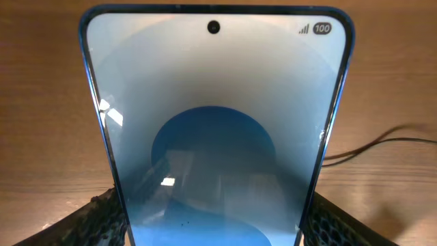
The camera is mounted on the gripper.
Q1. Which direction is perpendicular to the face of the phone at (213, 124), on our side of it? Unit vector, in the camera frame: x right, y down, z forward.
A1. x=-0.03, y=0.42, z=-0.91

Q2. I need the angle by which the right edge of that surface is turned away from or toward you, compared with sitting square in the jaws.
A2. Toward me by 2°

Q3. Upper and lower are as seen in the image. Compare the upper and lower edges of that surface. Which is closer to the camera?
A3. The upper edge

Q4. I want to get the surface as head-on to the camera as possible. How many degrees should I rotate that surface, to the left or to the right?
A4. Turn it to the right by 3°

